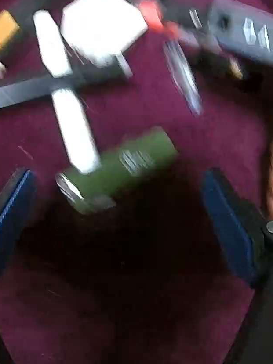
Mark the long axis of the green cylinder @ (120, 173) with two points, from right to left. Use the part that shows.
(169, 138) and (71, 206)
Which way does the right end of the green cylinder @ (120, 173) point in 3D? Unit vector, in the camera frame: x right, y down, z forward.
(0.73, -0.55, 0.41)
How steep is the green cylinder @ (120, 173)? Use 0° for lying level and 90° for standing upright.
3°
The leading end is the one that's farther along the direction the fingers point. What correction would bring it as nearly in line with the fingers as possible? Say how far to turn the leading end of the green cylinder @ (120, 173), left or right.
turn it 53° left
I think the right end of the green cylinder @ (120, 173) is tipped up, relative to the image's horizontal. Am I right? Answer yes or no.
yes
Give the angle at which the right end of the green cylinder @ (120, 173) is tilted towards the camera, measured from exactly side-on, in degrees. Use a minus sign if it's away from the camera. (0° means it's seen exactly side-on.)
-24
